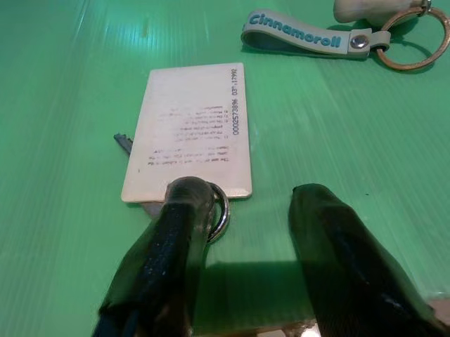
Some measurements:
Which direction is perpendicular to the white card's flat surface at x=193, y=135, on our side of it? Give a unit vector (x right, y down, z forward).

(-0.13, -0.54, -0.83)

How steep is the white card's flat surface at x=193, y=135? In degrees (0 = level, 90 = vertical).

2 degrees

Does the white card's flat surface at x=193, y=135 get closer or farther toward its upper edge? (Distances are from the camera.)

farther

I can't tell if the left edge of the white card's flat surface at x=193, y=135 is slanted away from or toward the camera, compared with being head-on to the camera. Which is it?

away

